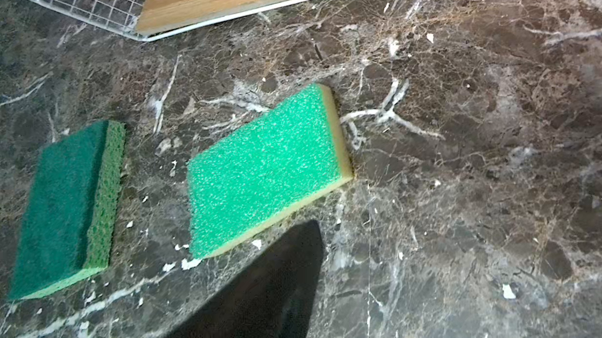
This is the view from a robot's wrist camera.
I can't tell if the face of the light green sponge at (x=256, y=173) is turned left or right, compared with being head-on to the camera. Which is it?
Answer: left
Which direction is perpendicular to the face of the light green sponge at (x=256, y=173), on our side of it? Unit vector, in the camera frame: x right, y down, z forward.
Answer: x=-0.65, y=-0.09, z=-0.76
